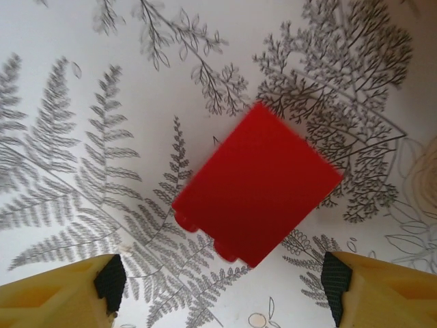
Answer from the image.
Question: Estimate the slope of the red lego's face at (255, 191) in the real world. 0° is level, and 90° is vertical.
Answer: 4 degrees

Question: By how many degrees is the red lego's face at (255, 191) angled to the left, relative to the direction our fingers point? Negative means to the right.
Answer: 5

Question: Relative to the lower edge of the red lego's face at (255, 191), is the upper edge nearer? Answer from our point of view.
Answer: yes

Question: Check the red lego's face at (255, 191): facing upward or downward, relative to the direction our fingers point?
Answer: up

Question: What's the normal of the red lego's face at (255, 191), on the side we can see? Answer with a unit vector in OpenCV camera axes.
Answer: (-0.10, 0.19, -0.98)

